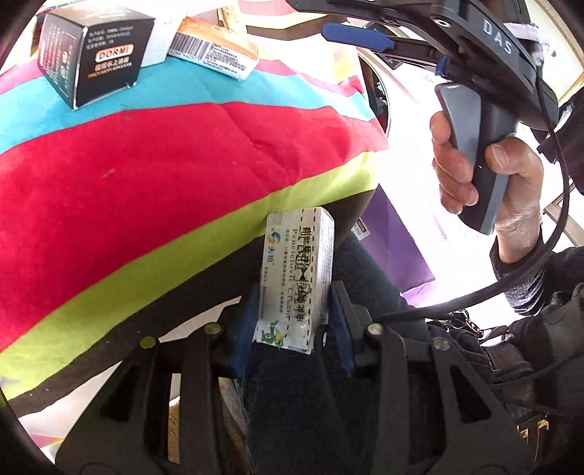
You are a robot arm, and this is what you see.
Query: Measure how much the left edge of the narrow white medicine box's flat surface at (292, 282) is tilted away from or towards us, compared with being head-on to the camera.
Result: Away by 27 degrees
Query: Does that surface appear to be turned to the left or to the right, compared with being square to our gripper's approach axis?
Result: Left
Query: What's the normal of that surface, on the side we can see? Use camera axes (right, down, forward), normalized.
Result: (-0.45, -0.29, -0.85)
